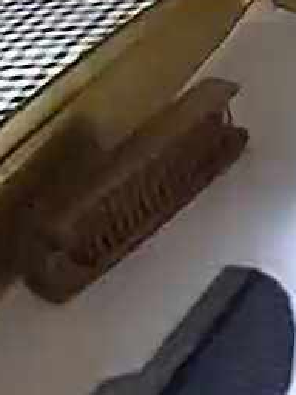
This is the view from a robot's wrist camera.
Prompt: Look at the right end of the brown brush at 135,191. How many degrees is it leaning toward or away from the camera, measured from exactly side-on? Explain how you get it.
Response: Ends: right 244,97; left 31,288
Axis, left to right (right, down, forward): x=0.65, y=-0.56, z=0.51
Result: Away by 31 degrees

